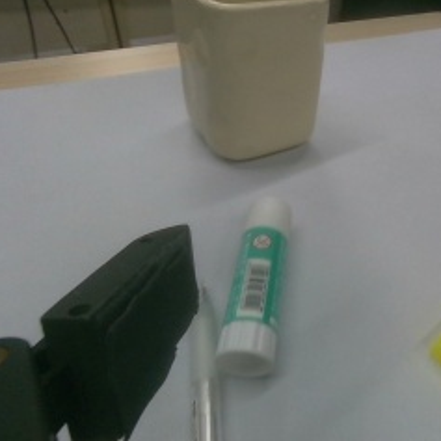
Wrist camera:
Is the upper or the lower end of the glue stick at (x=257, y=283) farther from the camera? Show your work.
Ends: upper (x=273, y=197); lower (x=240, y=376)
Axis, lower to upper (right, down, forward): [0.21, -0.72, 0.66]
Result: Upper.
